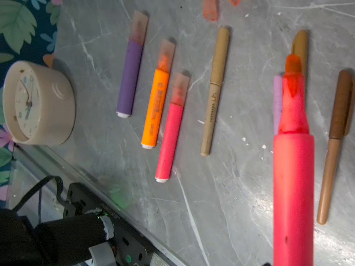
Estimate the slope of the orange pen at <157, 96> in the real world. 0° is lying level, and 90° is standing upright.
1°.
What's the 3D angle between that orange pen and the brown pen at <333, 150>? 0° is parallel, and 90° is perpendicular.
8°.
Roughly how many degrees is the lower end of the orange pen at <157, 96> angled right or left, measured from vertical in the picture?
11° left.
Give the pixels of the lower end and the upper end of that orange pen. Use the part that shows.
<147, 148> and <168, 41>
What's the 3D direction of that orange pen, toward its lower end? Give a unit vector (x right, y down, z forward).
x=-0.23, y=0.96, z=0.13
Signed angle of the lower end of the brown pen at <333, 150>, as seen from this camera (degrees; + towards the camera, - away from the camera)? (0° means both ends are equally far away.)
-1
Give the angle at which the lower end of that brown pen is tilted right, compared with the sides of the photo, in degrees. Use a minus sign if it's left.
-11
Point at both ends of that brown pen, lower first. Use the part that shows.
<320, 224> and <349, 70>
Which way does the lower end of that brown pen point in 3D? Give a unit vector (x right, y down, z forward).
x=-0.12, y=0.99, z=0.06
